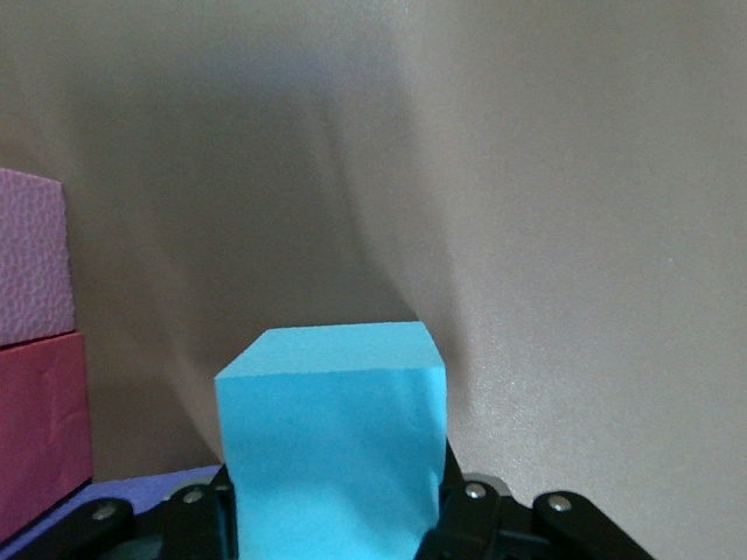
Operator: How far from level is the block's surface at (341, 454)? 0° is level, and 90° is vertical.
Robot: 5 degrees
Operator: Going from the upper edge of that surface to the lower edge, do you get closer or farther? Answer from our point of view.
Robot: Farther
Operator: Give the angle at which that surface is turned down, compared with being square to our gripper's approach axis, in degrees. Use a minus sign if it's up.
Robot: 0
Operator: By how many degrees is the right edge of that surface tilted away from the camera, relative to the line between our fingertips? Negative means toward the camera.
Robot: 0
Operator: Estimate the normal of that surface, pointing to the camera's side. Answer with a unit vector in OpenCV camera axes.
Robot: [0.00, 0.12, -0.99]
